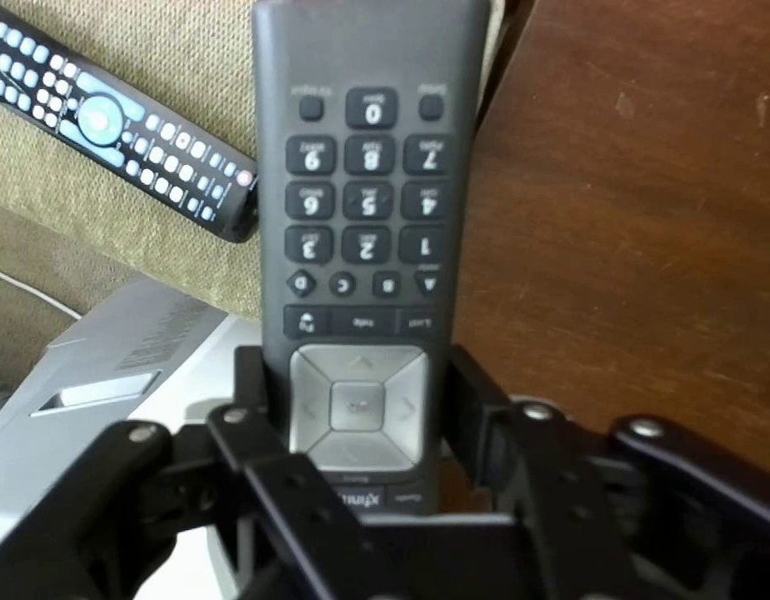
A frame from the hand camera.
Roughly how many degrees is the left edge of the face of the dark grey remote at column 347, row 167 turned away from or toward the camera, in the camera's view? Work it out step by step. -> Normal (right, down, forward): x=0.12, y=0.32, z=-0.94
Result: toward the camera by 4°
